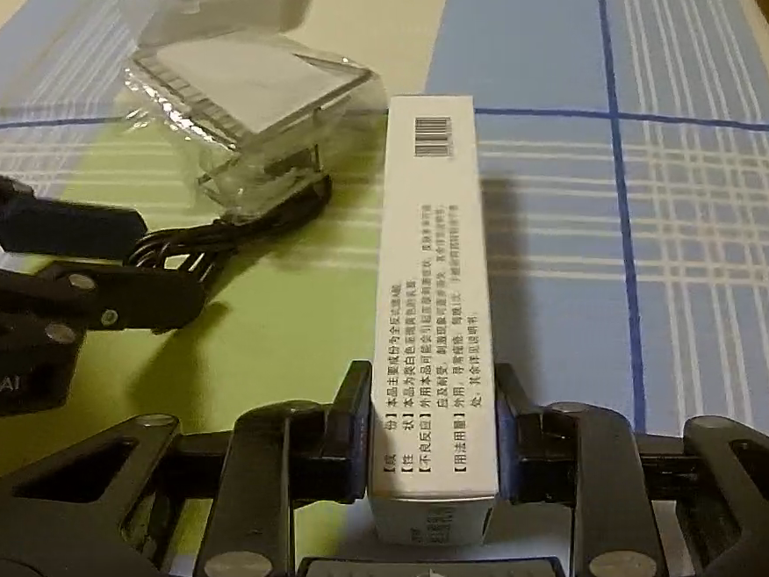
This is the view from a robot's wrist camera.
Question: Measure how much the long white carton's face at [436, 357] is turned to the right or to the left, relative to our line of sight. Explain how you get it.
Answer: Normal (right, down, forward): [-0.08, -0.63, -0.77]
Result: 2° left

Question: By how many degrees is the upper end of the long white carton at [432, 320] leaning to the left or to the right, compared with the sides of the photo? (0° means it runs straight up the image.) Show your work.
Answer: Ends: upper [431, 95]; lower [433, 544]
Result: 0°

